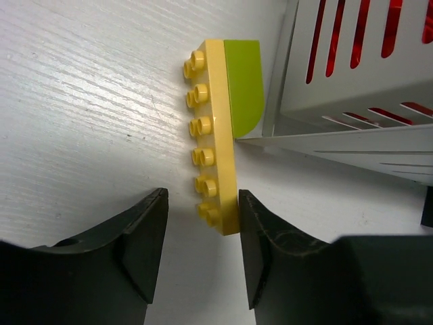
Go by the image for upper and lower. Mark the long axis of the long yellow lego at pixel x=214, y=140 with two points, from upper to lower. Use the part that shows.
x=207, y=39 and x=220, y=235
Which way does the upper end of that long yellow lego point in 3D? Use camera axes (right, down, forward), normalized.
[-0.07, -0.99, -0.11]
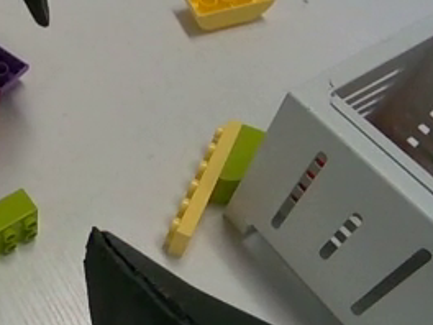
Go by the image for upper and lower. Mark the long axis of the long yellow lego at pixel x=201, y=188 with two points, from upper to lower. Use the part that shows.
x=233, y=119 and x=170, y=254
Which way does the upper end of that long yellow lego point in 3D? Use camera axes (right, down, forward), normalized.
[0.33, -0.75, 0.57]
